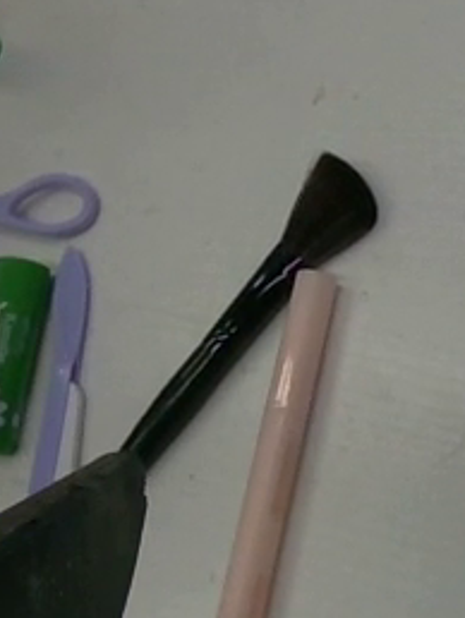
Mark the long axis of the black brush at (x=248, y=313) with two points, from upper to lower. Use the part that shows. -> (x=360, y=173) and (x=133, y=458)
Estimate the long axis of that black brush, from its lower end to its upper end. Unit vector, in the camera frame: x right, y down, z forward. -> x=0.61, y=-0.78, z=-0.12
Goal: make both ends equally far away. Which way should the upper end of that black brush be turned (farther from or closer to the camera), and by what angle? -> turn it farther from the camera by 7 deg
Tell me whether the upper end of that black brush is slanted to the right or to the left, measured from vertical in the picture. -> right
